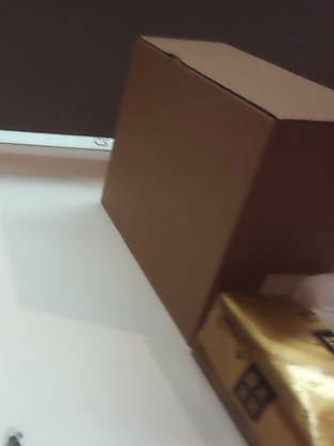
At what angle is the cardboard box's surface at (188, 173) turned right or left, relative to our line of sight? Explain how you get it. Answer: Normal (right, down, forward): [-0.89, -0.03, -0.45]
Result: 62 degrees left
